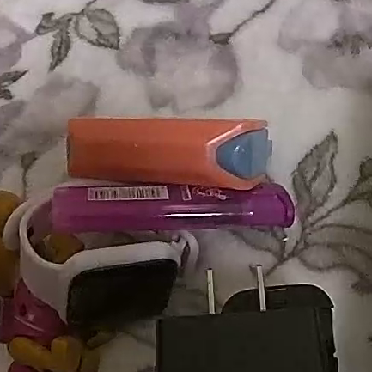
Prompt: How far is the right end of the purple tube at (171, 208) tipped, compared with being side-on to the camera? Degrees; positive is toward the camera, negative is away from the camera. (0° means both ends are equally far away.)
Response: -6

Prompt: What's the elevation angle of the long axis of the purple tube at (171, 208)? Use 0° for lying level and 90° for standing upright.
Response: 24 deg

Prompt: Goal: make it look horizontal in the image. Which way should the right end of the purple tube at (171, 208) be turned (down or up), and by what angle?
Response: turn it down by 1 deg

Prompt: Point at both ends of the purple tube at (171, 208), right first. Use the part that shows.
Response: (295, 208) and (46, 211)

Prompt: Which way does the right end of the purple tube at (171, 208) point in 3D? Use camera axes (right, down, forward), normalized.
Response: [0.99, 0.00, 0.13]

